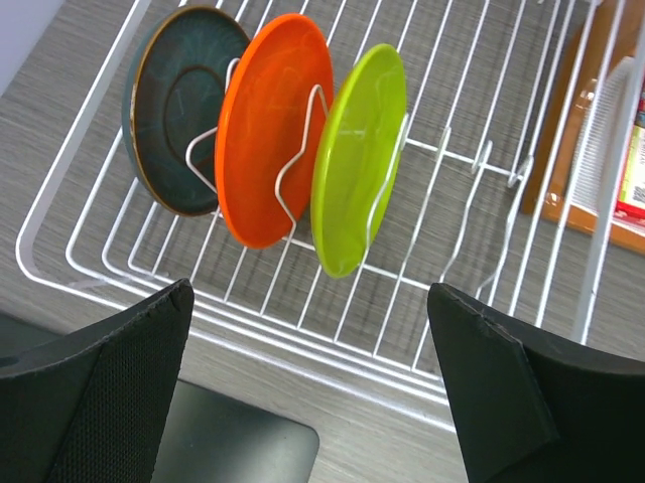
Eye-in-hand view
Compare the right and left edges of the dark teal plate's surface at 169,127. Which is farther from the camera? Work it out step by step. Normal (right, down, forward): [0.92, 0.18, -0.34]
Result: the right edge
